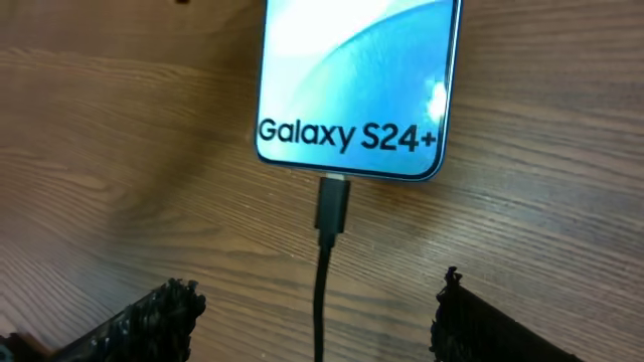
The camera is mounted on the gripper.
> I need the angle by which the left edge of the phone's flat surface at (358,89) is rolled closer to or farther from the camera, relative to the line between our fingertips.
24 deg farther from the camera.
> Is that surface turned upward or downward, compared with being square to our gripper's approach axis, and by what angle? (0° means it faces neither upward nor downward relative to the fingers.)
23 deg upward.
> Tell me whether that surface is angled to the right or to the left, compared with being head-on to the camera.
To the left.
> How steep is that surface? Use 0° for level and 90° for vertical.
15 deg.
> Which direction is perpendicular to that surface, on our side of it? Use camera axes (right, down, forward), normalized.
(-0.41, 0.02, -0.91)
